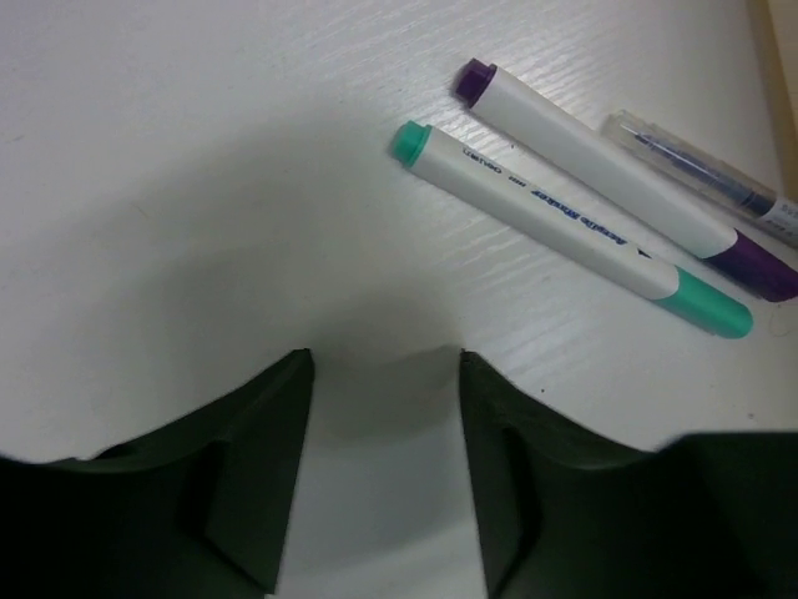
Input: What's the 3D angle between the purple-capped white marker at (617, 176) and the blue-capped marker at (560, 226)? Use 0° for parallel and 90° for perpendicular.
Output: 4 deg
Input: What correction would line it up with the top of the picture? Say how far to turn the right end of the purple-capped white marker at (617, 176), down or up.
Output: turn it 35 deg up
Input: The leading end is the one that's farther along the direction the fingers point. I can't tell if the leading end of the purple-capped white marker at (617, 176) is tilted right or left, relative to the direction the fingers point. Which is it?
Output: left
